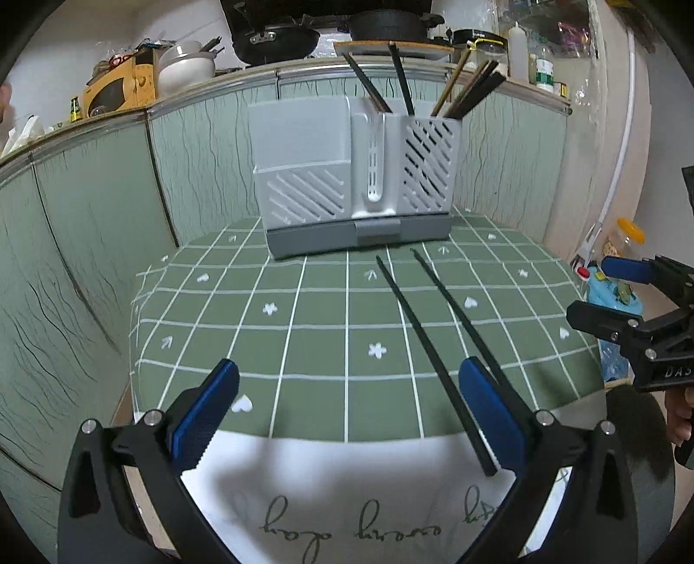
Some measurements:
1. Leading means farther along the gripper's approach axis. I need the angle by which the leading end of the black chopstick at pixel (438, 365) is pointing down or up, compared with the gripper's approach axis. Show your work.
Ends: upper (376, 256); lower (493, 475)
Axis, lower to upper (right, down, forward): (-0.23, -0.60, 0.76)
Fingers: (-0.01, -0.24, 0.97)
Result: up by 24 degrees
